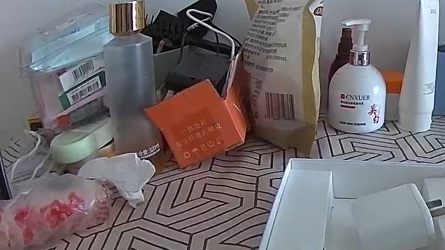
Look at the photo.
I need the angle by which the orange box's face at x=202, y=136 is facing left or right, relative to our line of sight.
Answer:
6 degrees left
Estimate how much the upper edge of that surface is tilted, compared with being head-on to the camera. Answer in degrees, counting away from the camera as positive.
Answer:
-23
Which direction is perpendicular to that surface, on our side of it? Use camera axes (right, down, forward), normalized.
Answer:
[-0.06, 0.36, -0.93]
